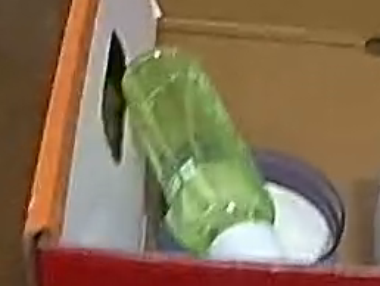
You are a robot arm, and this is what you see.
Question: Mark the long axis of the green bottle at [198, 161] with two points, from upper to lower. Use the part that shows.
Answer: [146, 53] and [251, 268]

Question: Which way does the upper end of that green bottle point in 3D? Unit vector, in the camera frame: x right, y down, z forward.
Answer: [-0.32, -0.67, 0.67]

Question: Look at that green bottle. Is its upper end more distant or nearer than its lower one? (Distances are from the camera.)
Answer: More distant.

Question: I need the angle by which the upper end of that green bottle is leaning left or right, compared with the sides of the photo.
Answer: 26° left.

